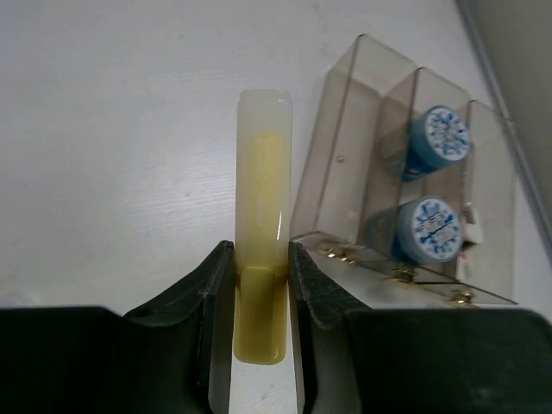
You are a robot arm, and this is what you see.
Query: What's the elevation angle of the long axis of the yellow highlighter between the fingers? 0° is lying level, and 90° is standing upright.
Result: 10°.
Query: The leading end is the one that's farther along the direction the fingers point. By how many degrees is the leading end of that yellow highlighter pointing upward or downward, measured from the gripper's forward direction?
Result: 36° up.
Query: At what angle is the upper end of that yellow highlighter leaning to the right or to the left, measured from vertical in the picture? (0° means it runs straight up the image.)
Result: 1° right.
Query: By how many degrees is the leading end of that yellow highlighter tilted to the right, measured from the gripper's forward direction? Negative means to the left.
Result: 1
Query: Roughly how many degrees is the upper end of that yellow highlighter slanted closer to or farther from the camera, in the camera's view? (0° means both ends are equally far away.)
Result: 1° farther.
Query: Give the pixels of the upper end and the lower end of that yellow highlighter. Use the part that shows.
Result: [264, 89] and [260, 364]
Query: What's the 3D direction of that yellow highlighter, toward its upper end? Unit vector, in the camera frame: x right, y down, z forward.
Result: (0.01, -1.00, 0.06)
